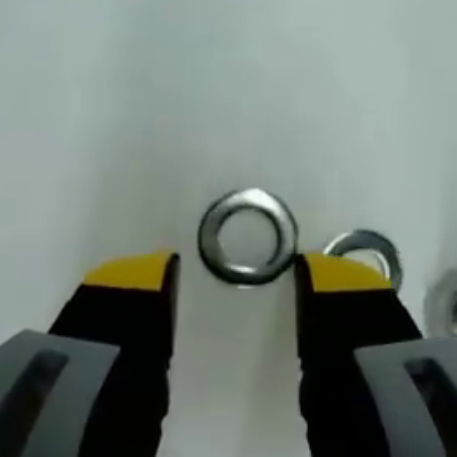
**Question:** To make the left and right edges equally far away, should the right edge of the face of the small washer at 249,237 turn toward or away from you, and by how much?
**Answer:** turn it 3 deg toward me

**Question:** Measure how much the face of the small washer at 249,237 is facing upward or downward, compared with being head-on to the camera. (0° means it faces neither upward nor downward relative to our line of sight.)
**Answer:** 2 deg downward

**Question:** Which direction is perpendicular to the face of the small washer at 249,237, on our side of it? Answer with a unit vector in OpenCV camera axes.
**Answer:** (0.00, 0.01, -1.00)

